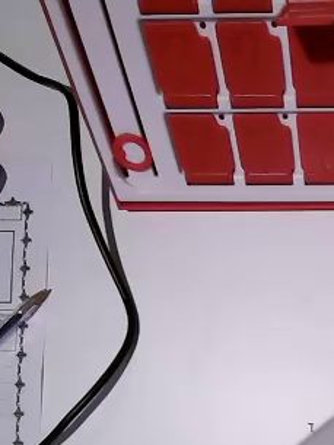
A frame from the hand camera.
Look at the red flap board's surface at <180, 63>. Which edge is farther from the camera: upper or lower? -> lower
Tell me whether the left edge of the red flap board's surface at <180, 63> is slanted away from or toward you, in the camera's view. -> away
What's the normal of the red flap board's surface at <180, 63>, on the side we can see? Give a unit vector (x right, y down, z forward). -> (-0.25, 0.55, -0.80)
